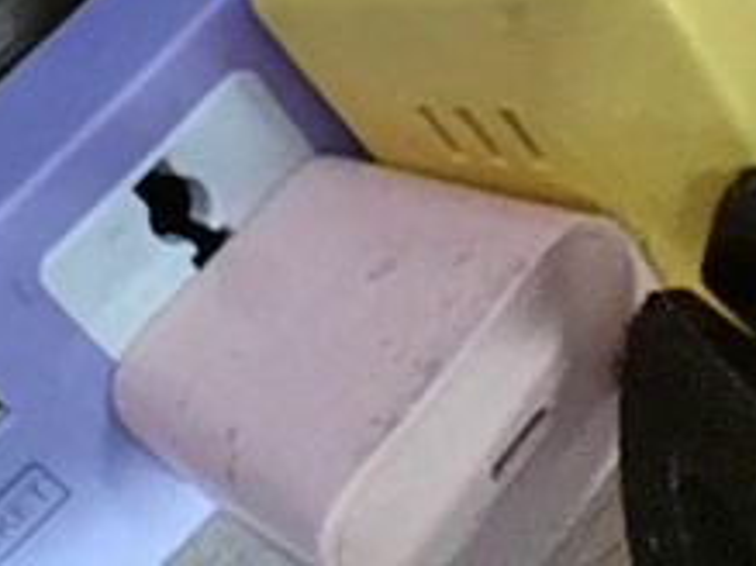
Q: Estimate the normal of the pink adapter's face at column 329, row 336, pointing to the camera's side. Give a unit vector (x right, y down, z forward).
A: x=-0.53, y=-0.55, z=-0.65
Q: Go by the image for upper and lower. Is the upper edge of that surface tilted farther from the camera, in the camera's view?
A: yes
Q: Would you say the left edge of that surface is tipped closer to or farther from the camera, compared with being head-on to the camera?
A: farther
